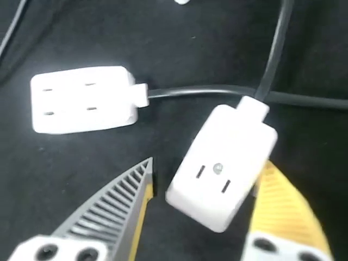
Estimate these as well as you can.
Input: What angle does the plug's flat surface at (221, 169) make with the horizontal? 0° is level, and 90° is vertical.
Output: 2°
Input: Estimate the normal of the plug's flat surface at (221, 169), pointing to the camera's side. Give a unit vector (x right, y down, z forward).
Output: [-0.18, -0.05, -0.98]
